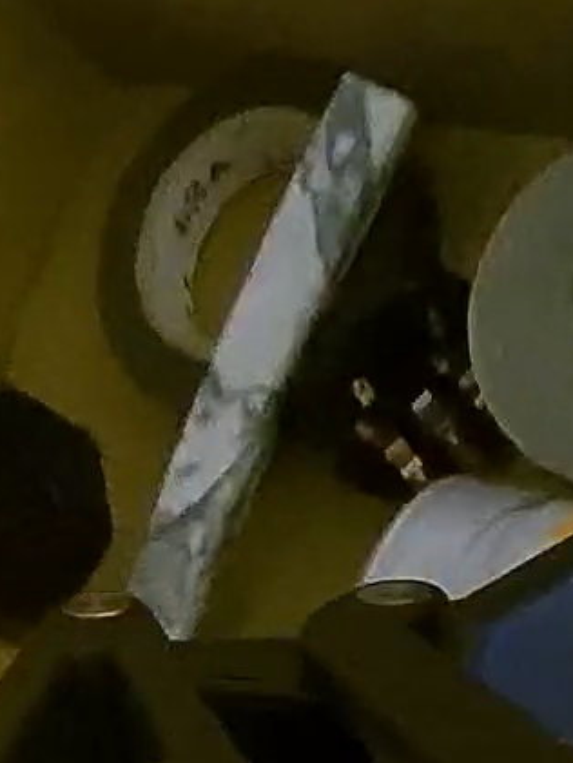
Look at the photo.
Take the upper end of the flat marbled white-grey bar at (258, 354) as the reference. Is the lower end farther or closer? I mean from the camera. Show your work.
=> Ends: lower (153, 628); upper (387, 87)
Axis, upper to lower (right, down, forward): [-0.42, 0.88, 0.22]
Result: Farther.
